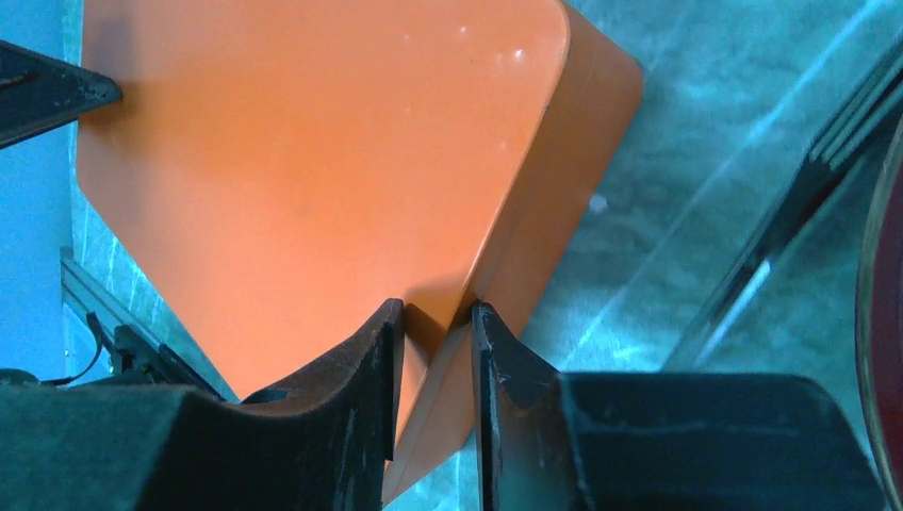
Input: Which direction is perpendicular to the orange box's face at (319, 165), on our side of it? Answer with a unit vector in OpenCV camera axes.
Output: x=-0.59, y=0.07, z=-0.81
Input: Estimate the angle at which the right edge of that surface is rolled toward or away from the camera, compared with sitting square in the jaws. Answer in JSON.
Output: {"direction": "toward", "degrees": 35}
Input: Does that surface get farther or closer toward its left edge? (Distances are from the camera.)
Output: Farther
